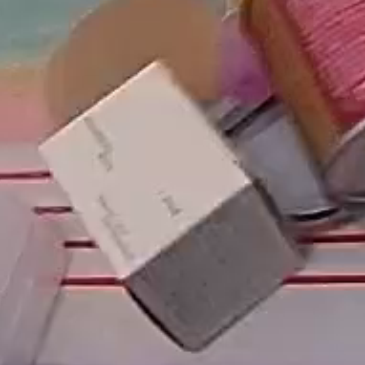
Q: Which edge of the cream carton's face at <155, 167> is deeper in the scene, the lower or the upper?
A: the upper edge
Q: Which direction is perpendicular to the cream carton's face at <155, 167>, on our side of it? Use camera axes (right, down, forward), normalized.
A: [-0.35, -0.46, -0.82]
